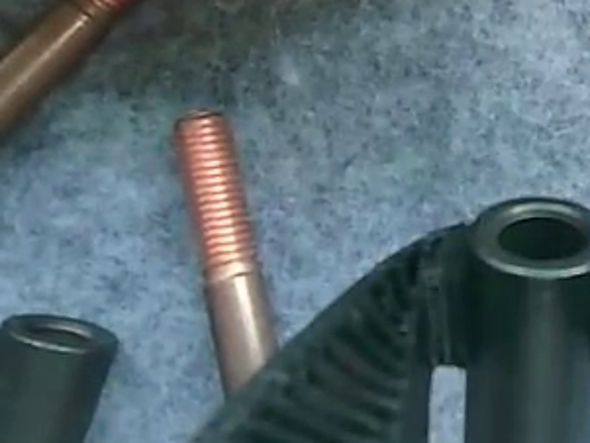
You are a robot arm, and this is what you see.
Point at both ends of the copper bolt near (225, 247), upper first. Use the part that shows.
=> (197, 112) and (253, 386)
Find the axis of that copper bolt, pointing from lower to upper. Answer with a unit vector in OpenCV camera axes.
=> [-0.23, -0.96, 0.18]
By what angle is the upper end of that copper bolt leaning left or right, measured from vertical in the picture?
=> 12 deg left
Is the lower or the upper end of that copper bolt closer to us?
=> the lower end
